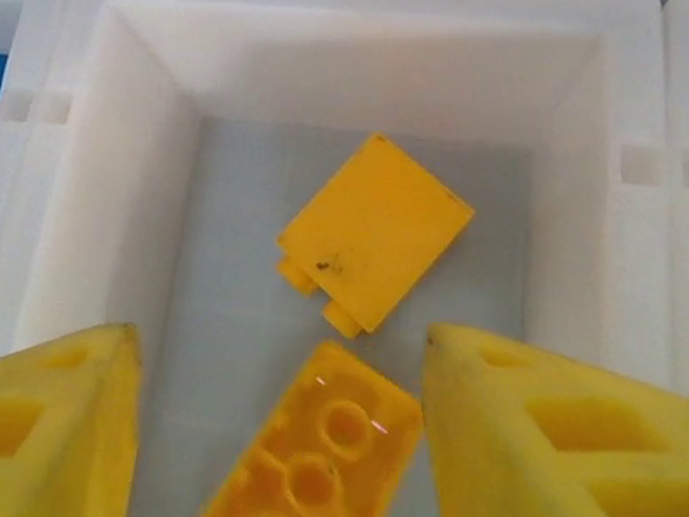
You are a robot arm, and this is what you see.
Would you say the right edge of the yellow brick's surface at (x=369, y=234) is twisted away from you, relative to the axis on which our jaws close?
no
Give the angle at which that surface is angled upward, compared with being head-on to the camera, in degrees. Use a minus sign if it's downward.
11
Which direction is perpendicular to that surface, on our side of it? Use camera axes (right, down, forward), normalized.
(-0.14, -0.16, -0.98)
